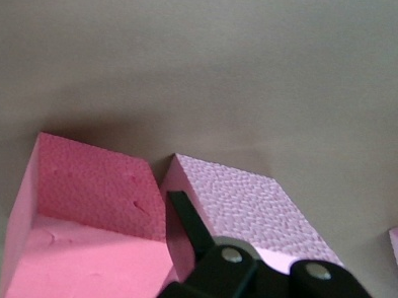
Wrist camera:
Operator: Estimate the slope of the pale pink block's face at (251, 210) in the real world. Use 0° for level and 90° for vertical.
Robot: 89 degrees
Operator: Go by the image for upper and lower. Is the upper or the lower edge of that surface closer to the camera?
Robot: lower
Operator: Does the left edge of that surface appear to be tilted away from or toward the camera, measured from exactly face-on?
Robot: toward
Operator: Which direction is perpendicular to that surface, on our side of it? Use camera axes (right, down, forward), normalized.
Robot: (0.40, -0.82, -0.41)
